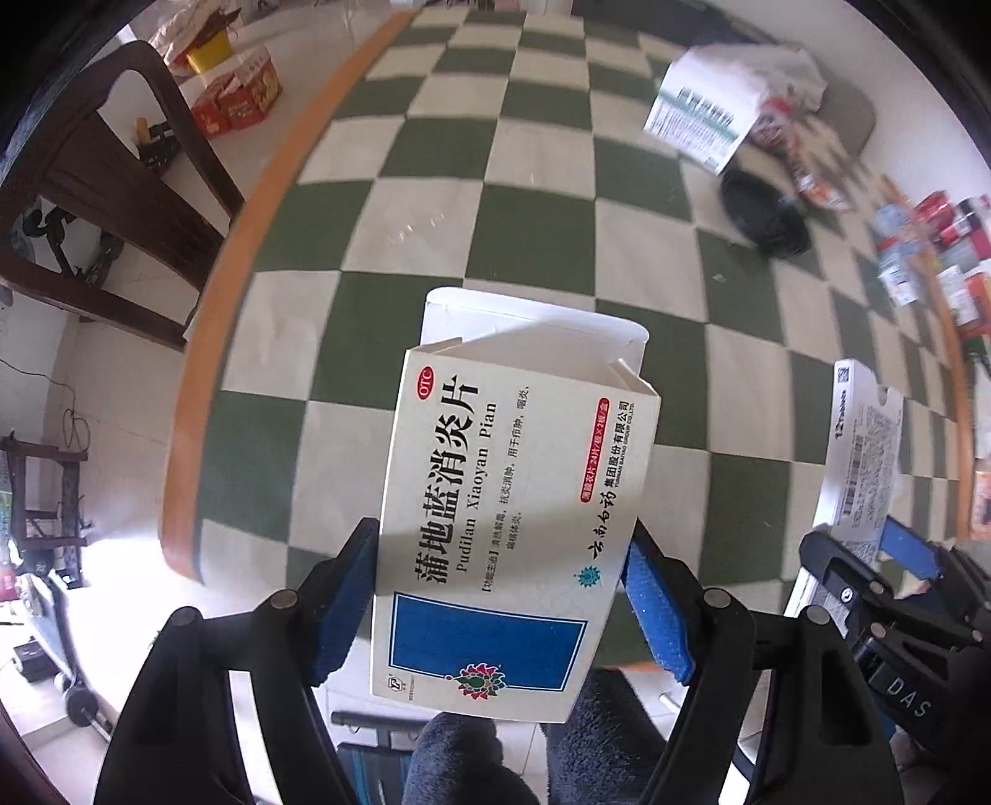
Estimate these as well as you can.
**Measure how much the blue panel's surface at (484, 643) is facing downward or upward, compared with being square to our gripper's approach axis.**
up by 13 deg

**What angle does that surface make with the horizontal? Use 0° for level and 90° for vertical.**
11 deg

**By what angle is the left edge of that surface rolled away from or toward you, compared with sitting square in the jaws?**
0 deg

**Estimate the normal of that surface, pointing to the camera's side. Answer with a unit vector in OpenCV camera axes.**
[0.01, -0.01, -1.00]

